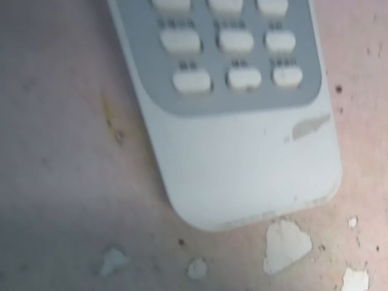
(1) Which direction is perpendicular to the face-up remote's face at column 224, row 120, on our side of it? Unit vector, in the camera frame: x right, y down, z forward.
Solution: x=0.01, y=-0.21, z=-0.98
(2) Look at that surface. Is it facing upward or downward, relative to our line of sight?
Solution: upward
